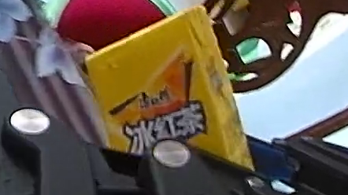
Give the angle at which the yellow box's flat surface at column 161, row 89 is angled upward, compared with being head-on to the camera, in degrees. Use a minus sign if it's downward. -8
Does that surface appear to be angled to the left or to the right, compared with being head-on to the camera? To the left
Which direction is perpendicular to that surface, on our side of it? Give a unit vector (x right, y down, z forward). x=-0.22, y=0.15, z=-0.97
